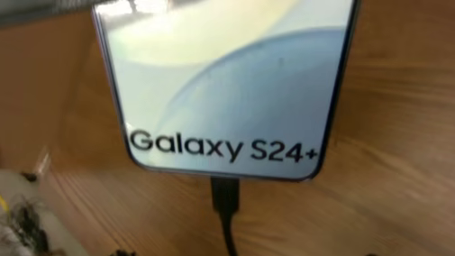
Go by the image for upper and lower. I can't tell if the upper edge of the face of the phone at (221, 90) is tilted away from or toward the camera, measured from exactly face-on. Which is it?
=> Toward the camera
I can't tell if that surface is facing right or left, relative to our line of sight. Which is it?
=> Left
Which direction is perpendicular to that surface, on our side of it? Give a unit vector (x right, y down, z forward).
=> (-0.13, 0.48, -0.87)
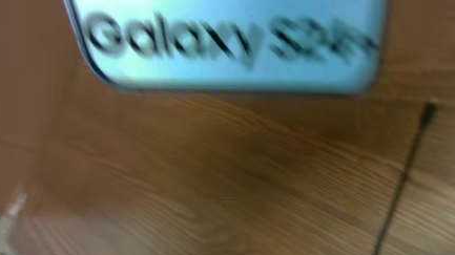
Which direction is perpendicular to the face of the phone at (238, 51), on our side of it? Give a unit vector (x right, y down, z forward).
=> (-0.12, 0.34, -0.93)
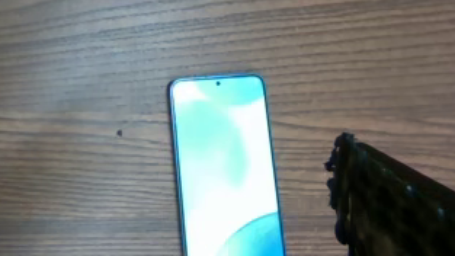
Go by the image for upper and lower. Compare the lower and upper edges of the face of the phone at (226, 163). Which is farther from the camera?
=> The lower edge
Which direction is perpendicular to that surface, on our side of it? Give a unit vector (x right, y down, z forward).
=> (0.35, 0.08, -0.93)
